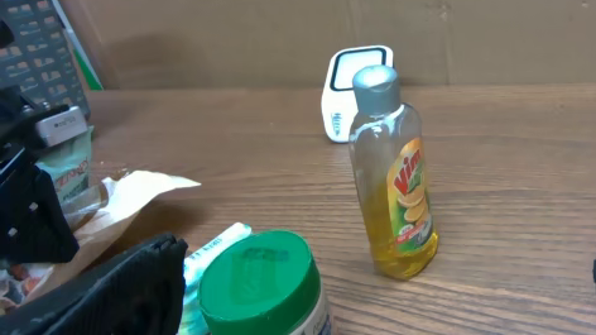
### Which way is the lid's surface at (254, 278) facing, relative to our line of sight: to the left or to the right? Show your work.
Normal (right, down, forward): [-0.24, -0.83, -0.51]
Result: left

